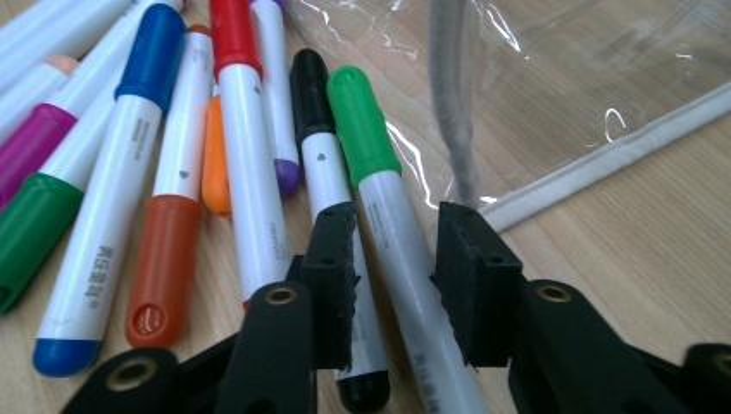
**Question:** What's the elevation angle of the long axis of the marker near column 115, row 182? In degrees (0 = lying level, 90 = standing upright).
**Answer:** 5 deg.

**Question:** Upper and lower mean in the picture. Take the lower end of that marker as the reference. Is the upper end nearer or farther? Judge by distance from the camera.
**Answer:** Farther.

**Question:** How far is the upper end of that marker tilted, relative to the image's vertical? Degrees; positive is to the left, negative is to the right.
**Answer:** -17

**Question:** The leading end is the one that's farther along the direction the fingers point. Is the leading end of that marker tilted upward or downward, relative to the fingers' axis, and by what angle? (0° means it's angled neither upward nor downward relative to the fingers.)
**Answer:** Up by 50 deg.

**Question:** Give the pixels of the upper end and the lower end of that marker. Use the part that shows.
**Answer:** column 170, row 7 and column 56, row 375

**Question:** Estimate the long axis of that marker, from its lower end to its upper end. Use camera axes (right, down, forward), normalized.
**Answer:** [0.02, -0.93, 0.38]

